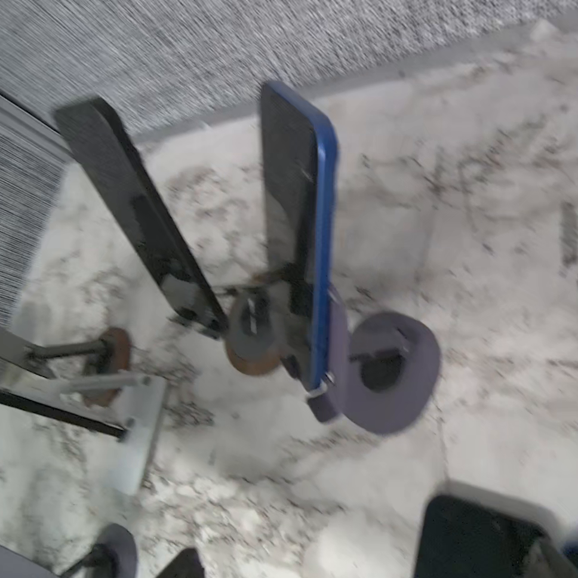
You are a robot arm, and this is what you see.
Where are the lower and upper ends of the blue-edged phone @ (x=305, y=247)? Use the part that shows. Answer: (x=310, y=390) and (x=299, y=81)
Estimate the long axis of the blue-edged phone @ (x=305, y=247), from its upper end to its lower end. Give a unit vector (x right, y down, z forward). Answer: [0.05, 0.86, 0.50]
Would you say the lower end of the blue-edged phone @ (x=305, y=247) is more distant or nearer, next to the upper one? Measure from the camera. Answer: More distant.
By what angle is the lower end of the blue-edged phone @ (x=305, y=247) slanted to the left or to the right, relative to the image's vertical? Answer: 2 degrees right.
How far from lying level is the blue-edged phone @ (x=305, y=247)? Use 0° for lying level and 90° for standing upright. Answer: 44 degrees.
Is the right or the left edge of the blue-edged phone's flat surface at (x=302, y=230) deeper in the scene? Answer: Left.
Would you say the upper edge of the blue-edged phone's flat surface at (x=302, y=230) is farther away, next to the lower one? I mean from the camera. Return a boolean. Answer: False
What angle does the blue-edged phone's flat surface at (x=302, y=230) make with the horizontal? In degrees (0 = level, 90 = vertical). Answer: 46 degrees.
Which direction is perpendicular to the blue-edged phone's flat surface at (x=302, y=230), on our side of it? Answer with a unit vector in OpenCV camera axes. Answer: [-0.93, 0.22, -0.30]
